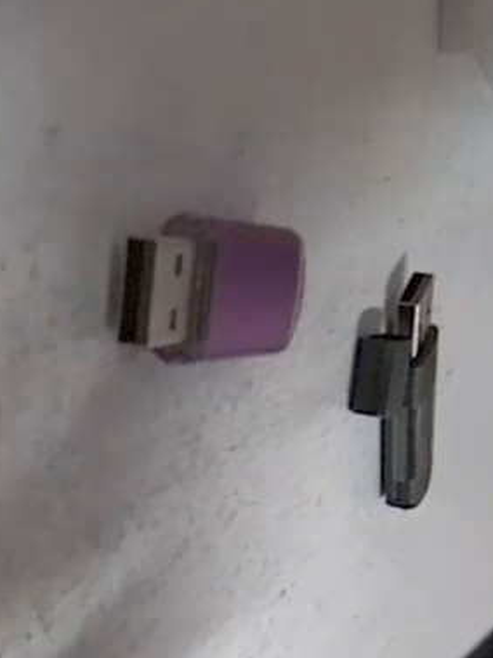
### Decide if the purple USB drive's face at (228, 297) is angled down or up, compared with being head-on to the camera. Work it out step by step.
Normal (right, down, forward): [0.90, 0.11, -0.42]
Result: down

